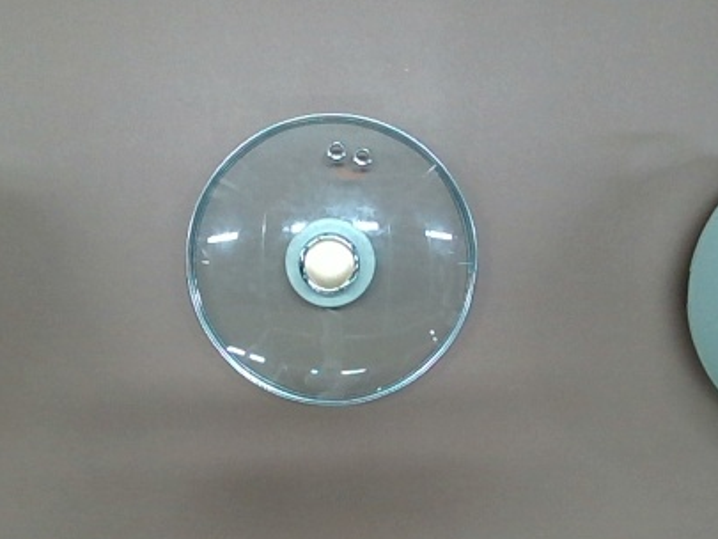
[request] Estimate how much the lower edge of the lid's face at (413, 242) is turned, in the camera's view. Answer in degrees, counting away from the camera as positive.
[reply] 1
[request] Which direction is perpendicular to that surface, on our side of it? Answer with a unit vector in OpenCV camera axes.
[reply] [0.04, 0.05, -1.00]
